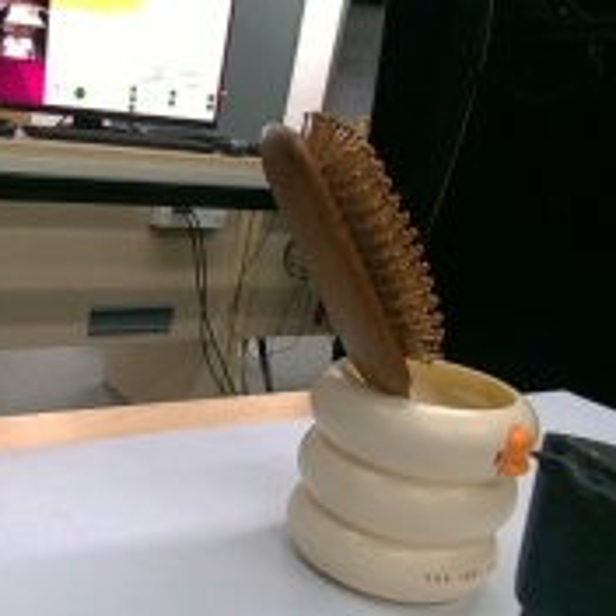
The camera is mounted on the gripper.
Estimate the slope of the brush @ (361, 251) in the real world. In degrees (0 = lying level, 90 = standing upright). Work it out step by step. Ends: upper (304, 109); lower (416, 390)
Axis, lower to upper (right, down, forward): (-0.38, -0.88, -0.27)
Up: (0.18, -0.96, -0.20)
Result: 57°.
